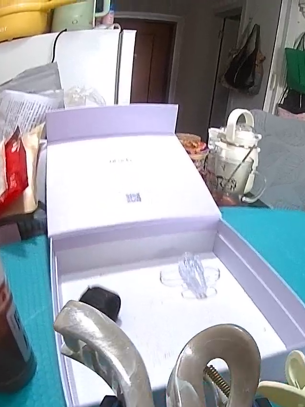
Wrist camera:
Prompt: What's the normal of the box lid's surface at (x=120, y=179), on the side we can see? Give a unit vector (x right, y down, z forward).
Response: (0.13, -0.73, -0.67)

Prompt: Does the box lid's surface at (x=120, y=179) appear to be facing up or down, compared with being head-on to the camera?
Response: Up

